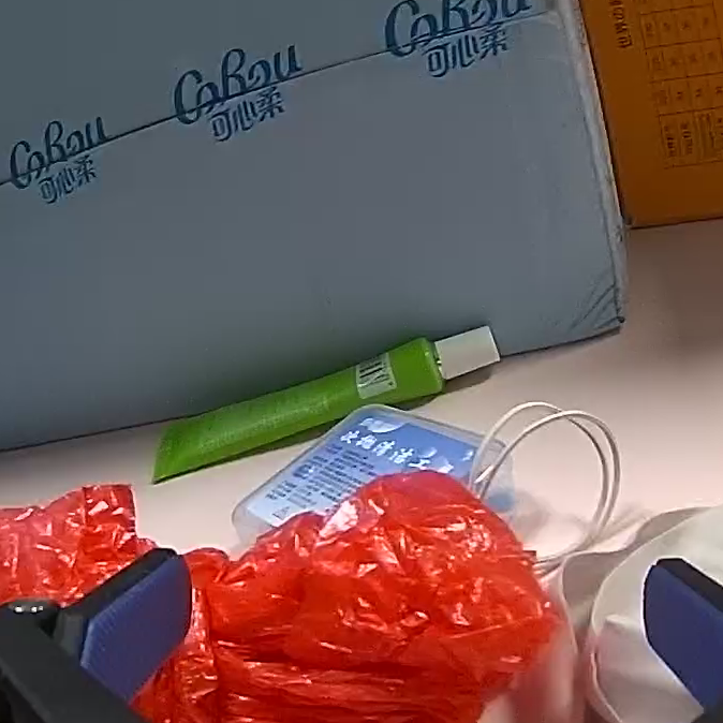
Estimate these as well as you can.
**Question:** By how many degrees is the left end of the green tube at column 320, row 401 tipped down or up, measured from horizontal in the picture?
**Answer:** down by 19°

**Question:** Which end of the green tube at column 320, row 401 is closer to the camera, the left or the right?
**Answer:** the right end

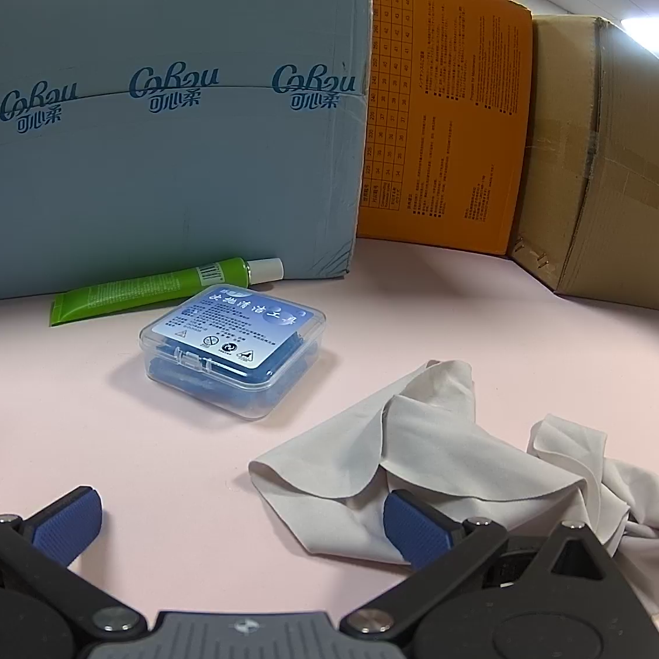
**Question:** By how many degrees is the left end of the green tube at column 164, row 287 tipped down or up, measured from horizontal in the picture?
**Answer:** down by 12°

